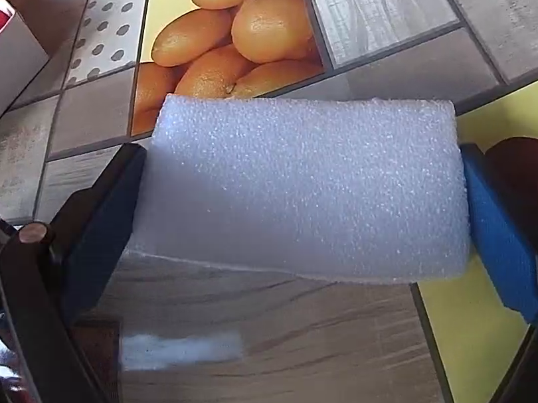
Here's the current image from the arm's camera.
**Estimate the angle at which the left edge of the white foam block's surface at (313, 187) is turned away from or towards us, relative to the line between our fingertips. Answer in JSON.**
{"direction": "away", "degrees": 7}

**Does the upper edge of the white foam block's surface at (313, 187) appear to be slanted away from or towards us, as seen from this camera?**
Away

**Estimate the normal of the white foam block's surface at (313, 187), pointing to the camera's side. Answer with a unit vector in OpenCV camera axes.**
(-0.18, -0.17, -0.97)

